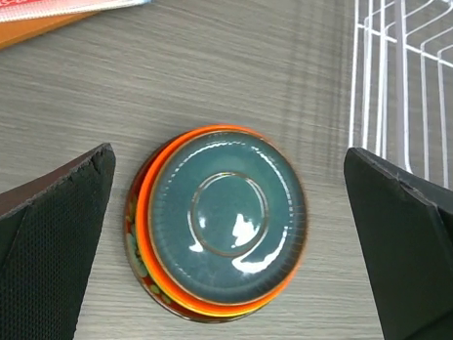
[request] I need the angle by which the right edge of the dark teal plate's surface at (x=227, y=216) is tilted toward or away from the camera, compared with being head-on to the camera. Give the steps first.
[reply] Normal (right, down, forward): (0.35, -0.12, -0.93)
Result: Away from the camera by 21 degrees
